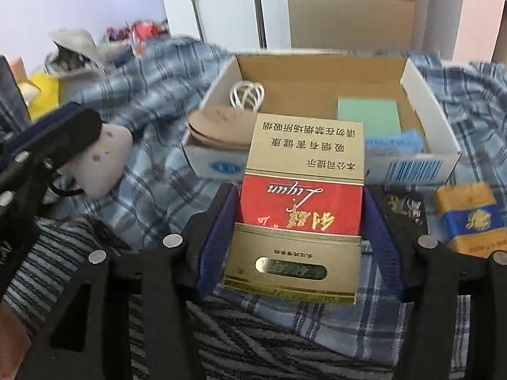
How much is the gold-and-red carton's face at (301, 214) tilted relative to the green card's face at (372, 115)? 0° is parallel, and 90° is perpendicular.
13 degrees
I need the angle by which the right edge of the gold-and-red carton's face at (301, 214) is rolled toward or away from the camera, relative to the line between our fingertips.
4 degrees toward
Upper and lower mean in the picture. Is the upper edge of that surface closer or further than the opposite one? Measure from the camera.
further
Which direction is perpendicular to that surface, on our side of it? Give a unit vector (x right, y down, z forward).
[-0.20, -0.32, -0.93]
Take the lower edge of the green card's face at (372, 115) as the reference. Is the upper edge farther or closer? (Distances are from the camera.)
farther
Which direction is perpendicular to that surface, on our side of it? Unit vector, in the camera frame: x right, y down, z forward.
[-0.18, -0.53, -0.83]
